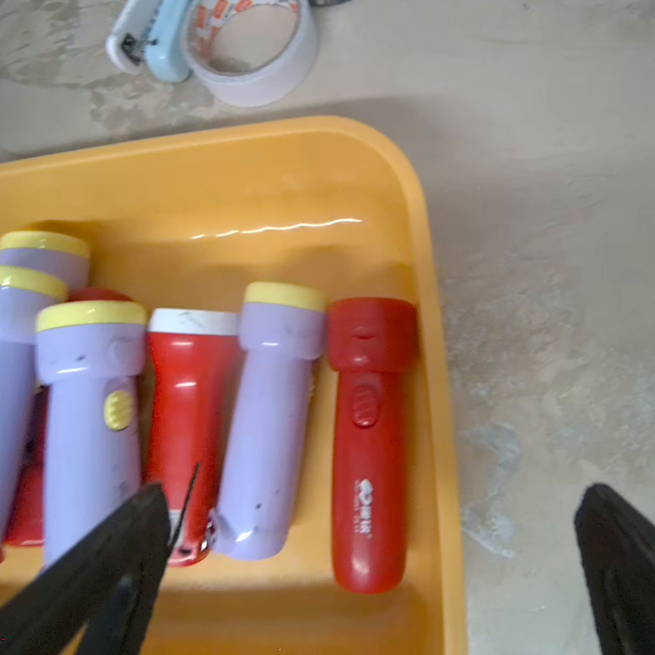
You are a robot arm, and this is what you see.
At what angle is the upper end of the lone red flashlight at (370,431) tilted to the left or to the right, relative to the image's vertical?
Left by 1 deg.

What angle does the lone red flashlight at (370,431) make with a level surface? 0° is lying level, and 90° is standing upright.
3 deg.

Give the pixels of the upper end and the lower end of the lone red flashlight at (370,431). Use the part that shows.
(369,298) and (372,593)

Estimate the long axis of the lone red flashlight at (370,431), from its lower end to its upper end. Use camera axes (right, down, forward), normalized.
x=0.00, y=-0.99, z=0.10

